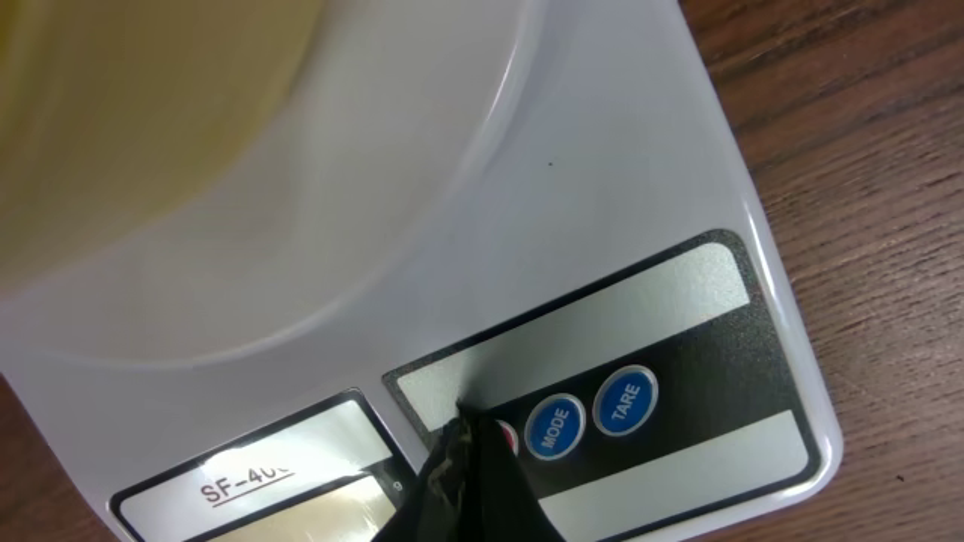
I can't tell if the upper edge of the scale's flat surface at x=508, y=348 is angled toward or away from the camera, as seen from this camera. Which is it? Toward the camera
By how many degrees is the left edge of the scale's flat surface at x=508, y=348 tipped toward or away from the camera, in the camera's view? 2 degrees away from the camera
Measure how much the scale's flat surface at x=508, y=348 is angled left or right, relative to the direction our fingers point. 4 degrees left
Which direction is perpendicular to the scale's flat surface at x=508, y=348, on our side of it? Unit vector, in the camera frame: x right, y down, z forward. [-0.08, 0.27, -0.96]
